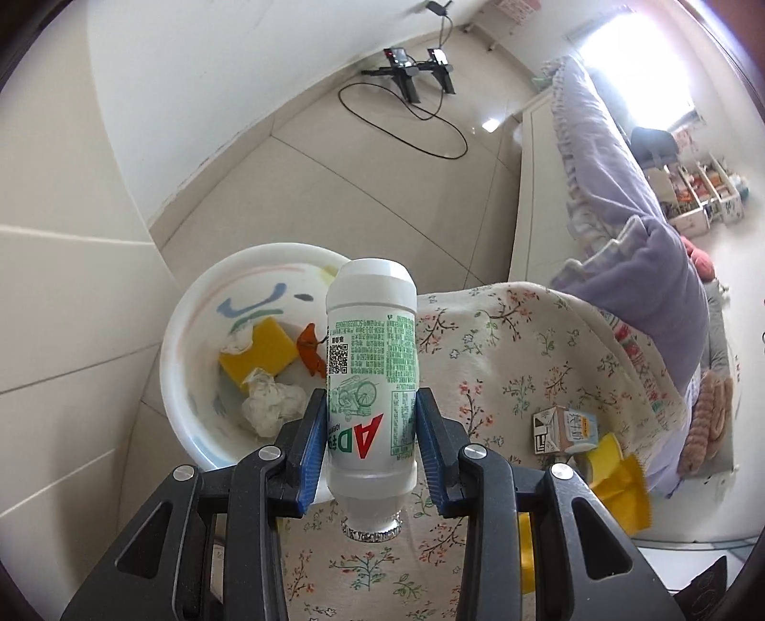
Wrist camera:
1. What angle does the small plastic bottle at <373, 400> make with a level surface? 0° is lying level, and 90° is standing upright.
1 degree
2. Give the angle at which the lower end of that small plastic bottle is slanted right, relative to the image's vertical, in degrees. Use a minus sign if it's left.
0
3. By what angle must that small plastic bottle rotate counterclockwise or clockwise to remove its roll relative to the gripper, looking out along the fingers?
0 degrees
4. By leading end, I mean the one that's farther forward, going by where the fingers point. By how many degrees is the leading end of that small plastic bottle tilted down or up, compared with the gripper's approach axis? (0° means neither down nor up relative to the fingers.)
Up by 62 degrees
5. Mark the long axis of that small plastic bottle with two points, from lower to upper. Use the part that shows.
<372, 541> and <373, 257>
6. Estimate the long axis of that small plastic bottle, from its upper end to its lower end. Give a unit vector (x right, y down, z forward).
[0.00, 0.97, -0.25]
